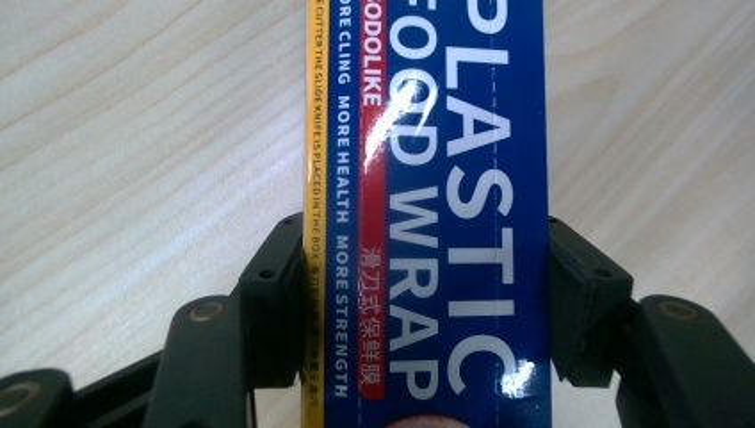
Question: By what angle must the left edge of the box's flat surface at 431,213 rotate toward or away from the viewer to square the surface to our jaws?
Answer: turn it away from the viewer by 1°

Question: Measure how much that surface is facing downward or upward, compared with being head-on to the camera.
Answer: up by 5°

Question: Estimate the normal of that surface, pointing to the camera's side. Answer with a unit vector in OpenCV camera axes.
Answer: (0.02, -0.09, -1.00)

